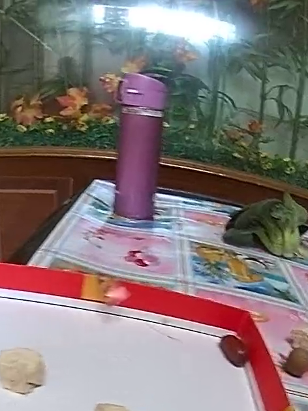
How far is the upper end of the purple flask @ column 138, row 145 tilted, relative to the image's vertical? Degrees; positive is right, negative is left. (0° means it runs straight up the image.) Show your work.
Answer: Ends: upper column 141, row 73; lower column 133, row 219
Result: 3
